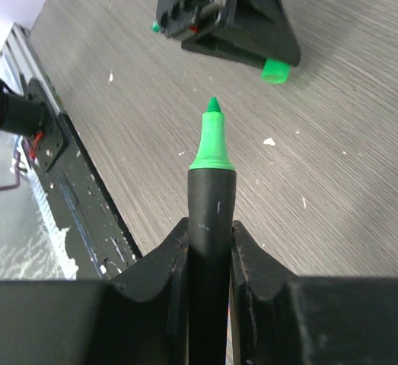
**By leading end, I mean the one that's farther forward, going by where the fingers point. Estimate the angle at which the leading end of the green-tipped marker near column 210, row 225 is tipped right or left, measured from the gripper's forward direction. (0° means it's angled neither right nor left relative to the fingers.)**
2° right

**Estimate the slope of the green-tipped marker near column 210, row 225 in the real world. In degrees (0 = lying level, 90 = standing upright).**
5°

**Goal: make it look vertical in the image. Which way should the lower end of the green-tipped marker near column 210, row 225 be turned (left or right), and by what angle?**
Turn it 2° right

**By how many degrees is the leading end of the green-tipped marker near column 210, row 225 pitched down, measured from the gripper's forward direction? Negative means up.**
-36

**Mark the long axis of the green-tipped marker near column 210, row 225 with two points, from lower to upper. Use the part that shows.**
column 207, row 364 and column 214, row 97

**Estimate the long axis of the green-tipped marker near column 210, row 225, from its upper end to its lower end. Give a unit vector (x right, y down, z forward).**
[-0.03, 1.00, -0.08]

